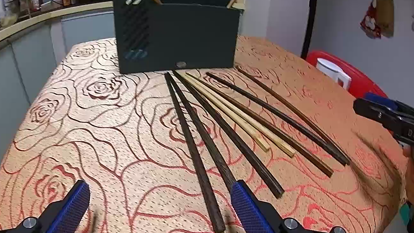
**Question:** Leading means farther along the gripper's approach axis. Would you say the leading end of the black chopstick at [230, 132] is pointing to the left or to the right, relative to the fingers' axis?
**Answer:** Left

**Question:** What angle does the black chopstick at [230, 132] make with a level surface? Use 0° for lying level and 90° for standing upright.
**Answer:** 0 deg

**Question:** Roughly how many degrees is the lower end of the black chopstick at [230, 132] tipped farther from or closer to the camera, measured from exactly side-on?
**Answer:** Closer by 43 deg

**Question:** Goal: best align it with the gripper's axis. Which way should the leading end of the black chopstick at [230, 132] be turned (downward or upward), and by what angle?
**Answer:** Turn it down by 24 deg

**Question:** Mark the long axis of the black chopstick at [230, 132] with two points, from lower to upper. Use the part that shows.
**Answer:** [281, 196] and [173, 71]

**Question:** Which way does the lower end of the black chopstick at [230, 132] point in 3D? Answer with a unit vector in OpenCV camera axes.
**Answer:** [0.48, 0.55, -0.68]

